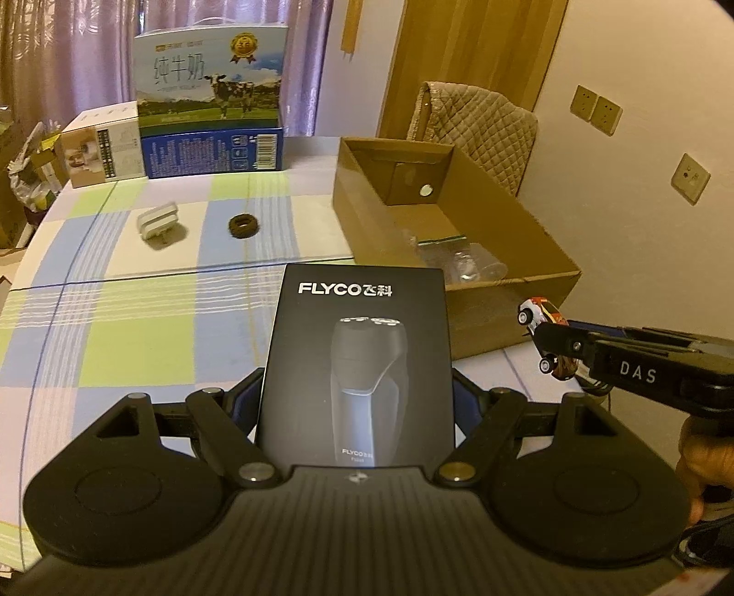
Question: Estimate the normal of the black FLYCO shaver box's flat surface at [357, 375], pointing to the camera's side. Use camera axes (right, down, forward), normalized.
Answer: x=0.02, y=-0.52, z=-0.85

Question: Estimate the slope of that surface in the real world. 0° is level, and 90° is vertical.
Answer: 15°

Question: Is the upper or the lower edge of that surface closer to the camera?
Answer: Lower

